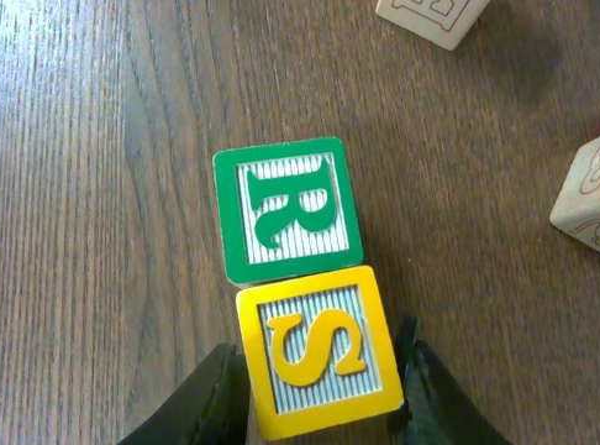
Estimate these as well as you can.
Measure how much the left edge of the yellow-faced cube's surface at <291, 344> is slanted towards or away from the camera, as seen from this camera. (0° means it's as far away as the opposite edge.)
Towards by 5°.
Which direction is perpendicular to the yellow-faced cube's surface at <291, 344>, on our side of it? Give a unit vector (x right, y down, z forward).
(0.10, -0.19, -0.98)
